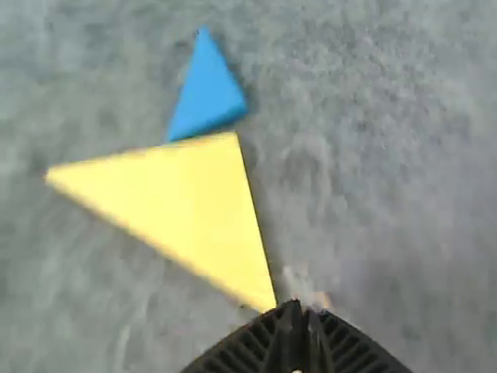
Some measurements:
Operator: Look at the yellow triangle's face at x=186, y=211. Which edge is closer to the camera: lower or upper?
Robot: lower
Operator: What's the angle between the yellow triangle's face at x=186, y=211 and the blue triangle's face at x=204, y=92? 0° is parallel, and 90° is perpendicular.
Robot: 4°
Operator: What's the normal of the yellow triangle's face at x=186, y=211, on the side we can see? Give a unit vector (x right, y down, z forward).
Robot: (-0.05, -0.19, -0.98)
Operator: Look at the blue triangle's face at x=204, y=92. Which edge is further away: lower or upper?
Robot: upper
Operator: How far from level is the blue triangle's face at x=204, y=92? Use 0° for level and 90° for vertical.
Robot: 2°
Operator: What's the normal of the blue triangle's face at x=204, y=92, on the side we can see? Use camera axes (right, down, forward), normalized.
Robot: (-0.05, -0.26, -0.96)
